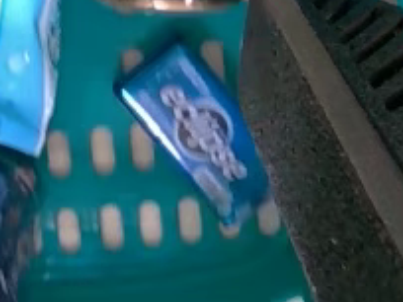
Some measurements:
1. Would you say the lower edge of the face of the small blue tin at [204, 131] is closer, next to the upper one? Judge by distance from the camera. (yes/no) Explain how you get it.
Normal (right, down, forward): (0.14, 0.33, -0.94)
Result: No
